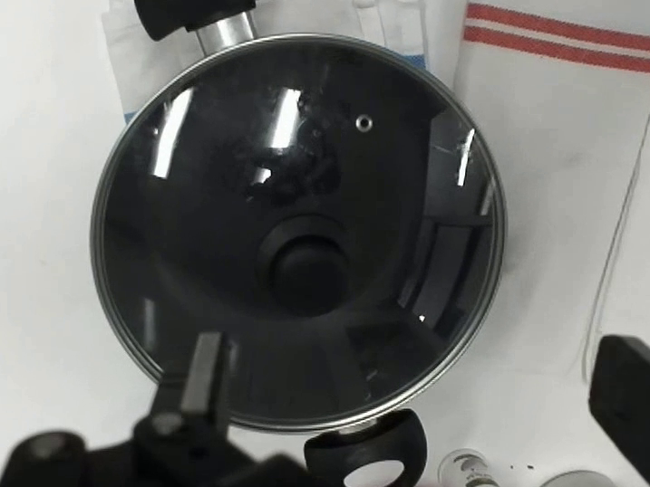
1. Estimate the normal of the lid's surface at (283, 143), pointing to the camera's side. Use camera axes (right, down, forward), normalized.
[0.01, 0.27, -0.96]
